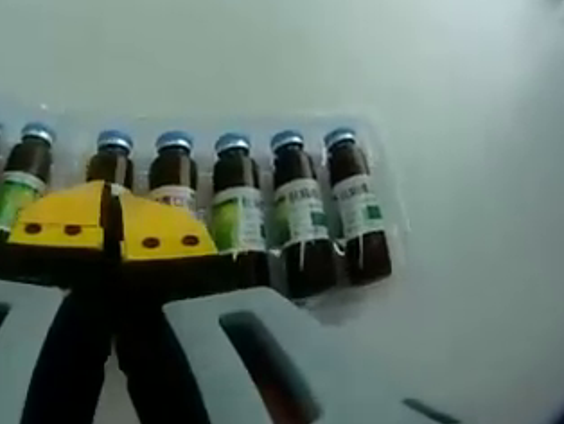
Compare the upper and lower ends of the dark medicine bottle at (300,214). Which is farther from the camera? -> Upper.
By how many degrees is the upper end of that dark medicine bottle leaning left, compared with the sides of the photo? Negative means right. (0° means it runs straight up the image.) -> 9
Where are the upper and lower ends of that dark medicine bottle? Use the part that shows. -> (284,131) and (310,296)
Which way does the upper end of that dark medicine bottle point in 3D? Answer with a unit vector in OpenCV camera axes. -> [-0.16, -0.92, 0.37]
